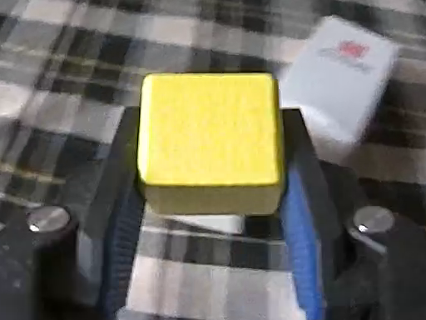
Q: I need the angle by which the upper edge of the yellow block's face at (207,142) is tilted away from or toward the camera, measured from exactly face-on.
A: 19 deg away.
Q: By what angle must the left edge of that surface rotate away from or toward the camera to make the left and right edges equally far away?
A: Turn it 2 deg toward the camera.
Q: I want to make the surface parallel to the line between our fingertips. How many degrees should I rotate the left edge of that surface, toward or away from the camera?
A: Turn it 2 deg toward the camera.
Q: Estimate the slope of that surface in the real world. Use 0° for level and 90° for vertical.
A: 23 deg.
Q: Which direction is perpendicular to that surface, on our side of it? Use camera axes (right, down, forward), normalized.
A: [-0.02, -0.30, -0.96]
